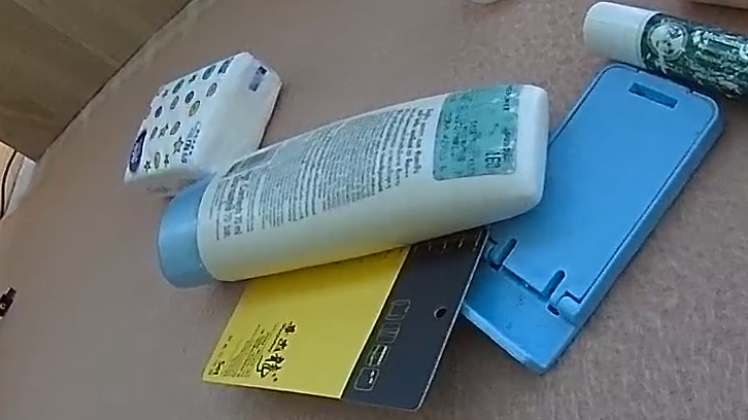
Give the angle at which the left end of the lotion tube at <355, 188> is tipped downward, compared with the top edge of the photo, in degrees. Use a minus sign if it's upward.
16
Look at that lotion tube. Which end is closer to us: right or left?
Right.
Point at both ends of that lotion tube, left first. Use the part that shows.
<155, 255> and <559, 139>
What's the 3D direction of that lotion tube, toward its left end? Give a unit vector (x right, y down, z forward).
x=-0.80, y=0.21, z=0.57
